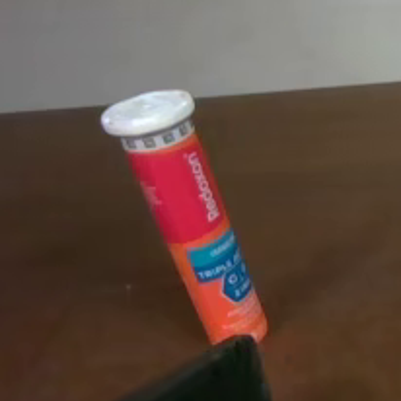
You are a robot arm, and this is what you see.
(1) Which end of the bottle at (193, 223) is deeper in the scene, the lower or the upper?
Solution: The lower end
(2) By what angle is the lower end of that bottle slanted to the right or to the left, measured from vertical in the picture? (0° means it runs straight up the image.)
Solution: To the right by 22°
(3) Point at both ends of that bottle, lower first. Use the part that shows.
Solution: (244, 347) and (142, 94)
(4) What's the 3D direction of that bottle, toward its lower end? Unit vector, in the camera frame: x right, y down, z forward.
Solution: (0.28, 0.79, 0.54)
